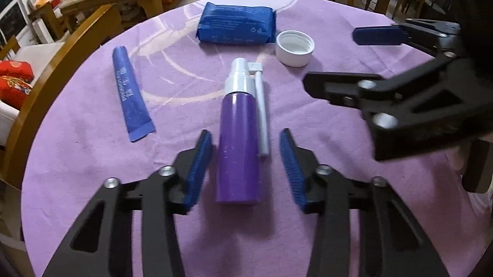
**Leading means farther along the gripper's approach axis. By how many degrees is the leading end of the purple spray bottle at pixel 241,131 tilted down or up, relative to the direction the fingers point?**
34 degrees up

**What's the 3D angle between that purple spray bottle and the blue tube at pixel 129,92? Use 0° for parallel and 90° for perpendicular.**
36 degrees

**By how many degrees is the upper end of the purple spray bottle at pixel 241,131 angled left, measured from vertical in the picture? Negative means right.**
-1

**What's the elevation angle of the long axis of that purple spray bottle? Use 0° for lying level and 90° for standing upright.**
1 degree

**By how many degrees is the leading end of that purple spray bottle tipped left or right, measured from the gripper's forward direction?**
0 degrees

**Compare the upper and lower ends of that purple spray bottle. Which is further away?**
upper

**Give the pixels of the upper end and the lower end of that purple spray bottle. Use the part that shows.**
242,58 and 240,203

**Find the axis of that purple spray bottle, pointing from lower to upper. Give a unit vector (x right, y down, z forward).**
x=0.00, y=-0.90, z=0.43

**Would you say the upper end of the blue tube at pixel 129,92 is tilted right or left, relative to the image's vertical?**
left

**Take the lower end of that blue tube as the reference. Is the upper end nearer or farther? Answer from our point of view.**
farther

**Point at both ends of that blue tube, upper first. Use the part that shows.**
117,46 and 144,137

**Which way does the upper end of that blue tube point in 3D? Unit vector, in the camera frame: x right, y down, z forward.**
x=-0.54, y=-0.83, z=0.15

